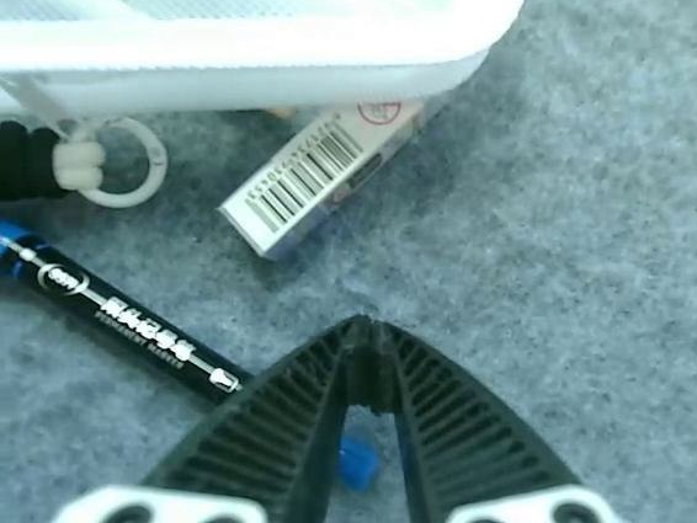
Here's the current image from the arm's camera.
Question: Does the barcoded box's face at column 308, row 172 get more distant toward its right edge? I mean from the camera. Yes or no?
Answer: No

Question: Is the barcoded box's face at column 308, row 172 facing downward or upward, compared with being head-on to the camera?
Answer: Up

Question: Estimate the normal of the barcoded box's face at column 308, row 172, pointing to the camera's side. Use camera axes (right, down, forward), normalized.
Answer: x=-0.12, y=-0.08, z=-0.99

